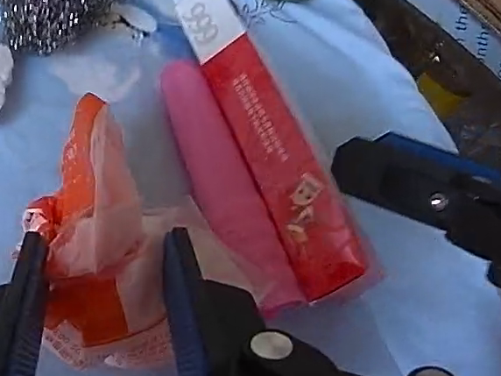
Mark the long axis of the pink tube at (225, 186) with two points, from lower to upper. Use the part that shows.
(281, 312) and (166, 61)
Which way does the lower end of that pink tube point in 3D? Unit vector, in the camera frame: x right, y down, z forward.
[0.40, 0.79, -0.46]
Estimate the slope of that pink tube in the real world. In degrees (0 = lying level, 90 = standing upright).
7°
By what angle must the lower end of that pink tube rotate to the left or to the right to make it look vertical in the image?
turn it left by 25°
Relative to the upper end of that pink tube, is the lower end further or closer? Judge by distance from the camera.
closer
